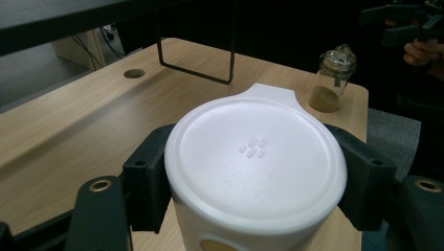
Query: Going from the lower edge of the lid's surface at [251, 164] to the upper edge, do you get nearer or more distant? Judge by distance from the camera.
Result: more distant
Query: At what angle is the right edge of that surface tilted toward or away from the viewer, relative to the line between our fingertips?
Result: away by 2 degrees
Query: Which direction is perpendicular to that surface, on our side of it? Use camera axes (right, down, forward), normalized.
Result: [0.03, -0.70, -0.71]
